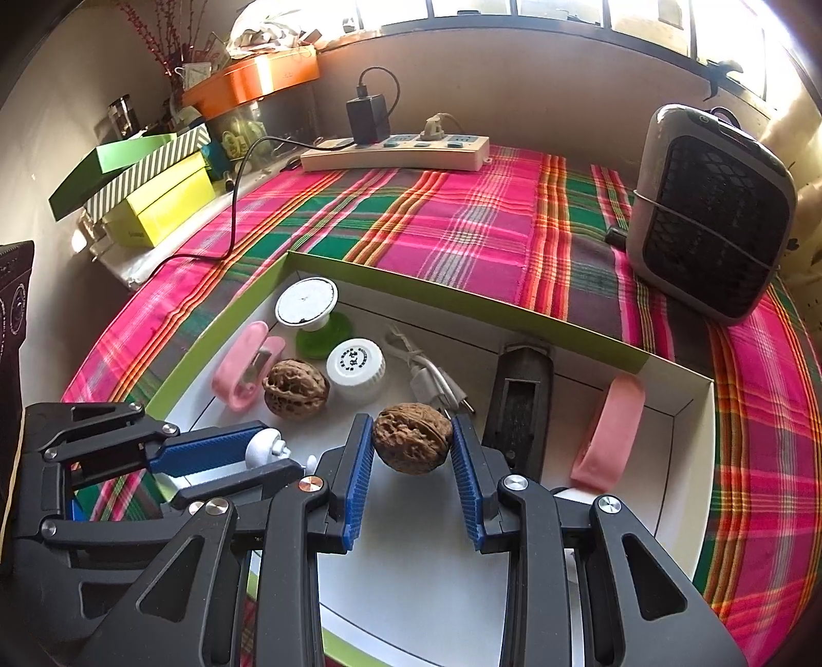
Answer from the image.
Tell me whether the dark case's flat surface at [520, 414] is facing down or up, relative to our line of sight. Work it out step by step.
Normal (right, down, forward): [-0.18, -0.59, -0.79]
Result: up
